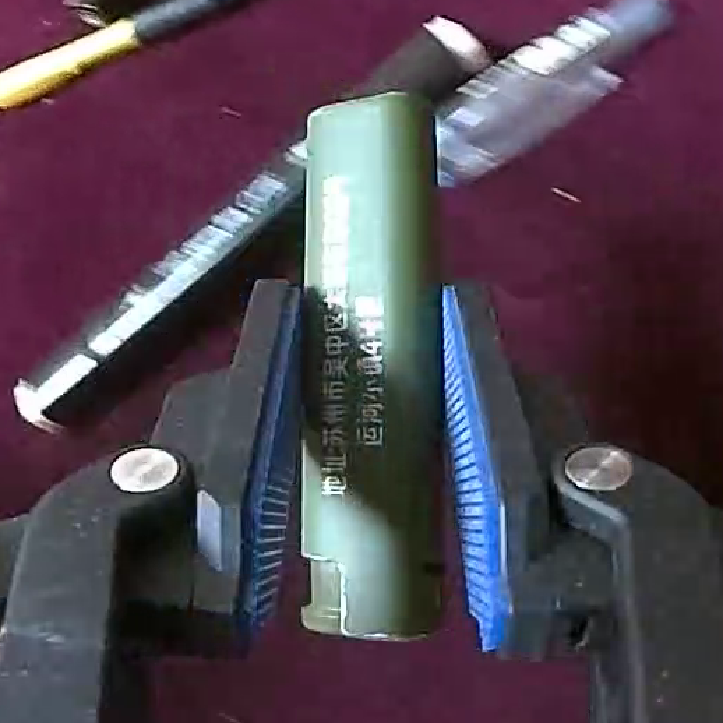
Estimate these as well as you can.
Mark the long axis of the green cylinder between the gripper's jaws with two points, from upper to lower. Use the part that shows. (362, 93) and (374, 639)
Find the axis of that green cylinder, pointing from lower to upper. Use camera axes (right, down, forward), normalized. x=-0.02, y=-1.00, z=0.07
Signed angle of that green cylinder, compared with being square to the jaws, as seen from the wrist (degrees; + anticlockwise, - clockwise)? 2
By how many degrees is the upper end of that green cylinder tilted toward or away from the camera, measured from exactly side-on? 4 deg away.
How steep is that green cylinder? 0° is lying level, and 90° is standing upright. 12 deg.
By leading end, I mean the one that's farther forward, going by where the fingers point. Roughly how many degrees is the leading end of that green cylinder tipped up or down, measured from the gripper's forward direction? 53 deg up.
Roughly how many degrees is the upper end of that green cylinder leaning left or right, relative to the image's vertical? 1 deg left.
